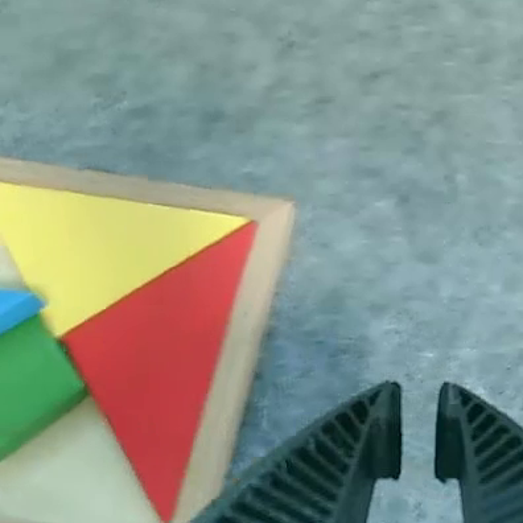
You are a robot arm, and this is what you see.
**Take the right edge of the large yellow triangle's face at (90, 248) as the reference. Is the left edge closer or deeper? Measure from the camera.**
deeper

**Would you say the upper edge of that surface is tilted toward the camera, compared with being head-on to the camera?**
no

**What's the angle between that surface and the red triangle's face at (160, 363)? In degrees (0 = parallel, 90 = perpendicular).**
1°

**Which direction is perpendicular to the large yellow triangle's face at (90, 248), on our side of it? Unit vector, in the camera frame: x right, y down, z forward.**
x=-0.25, y=-0.38, z=-0.89

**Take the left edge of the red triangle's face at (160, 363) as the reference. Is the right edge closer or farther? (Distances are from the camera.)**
closer

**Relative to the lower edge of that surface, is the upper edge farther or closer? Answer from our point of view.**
farther

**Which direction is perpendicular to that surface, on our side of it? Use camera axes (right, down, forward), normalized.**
x=-0.24, y=-0.37, z=-0.90

